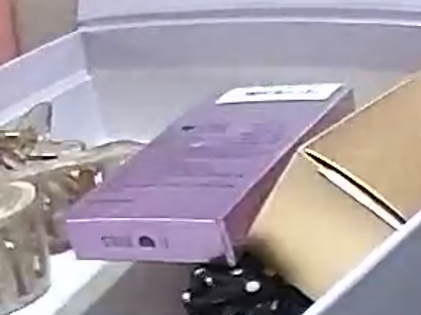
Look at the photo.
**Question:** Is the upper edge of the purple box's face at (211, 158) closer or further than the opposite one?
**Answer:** further

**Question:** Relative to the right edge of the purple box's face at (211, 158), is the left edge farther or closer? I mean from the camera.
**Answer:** farther

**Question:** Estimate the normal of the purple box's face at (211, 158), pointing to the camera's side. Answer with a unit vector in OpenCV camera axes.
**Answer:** x=-0.21, y=-0.89, z=-0.40

